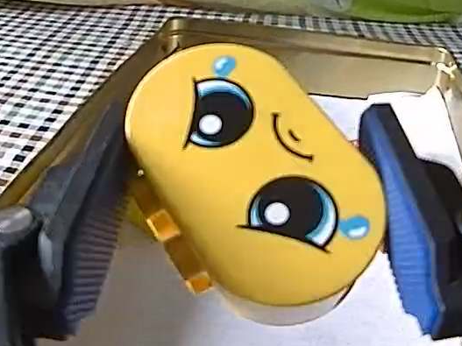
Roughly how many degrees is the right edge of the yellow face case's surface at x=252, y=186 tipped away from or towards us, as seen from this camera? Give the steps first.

Normal (right, down, forward): x=-0.08, y=-0.36, z=-0.93
Result: Towards by 3 degrees.

